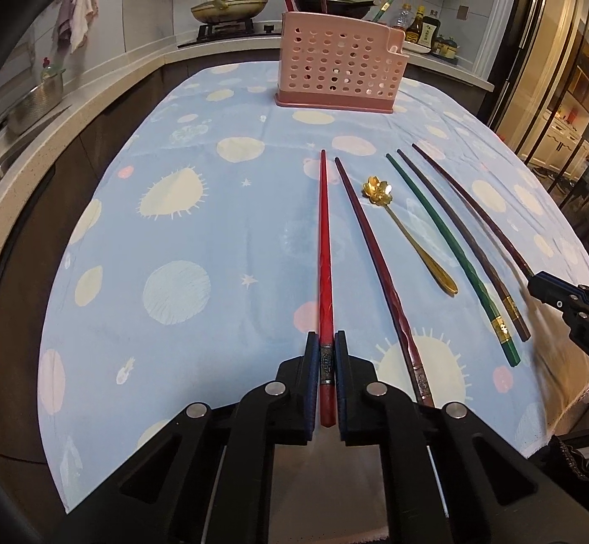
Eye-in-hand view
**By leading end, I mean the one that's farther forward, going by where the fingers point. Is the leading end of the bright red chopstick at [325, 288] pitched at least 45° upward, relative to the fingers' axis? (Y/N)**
N

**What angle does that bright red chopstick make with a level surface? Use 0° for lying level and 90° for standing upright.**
6°

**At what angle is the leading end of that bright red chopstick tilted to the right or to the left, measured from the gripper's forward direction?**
left by 1°

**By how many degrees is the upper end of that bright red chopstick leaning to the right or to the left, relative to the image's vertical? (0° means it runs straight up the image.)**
left by 1°

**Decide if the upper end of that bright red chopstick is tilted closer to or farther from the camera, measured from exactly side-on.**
farther

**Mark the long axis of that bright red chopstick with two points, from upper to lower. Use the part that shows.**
[322, 150] and [328, 427]

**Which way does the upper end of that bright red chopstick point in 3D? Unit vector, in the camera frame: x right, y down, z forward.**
(0.06, -0.78, 0.62)

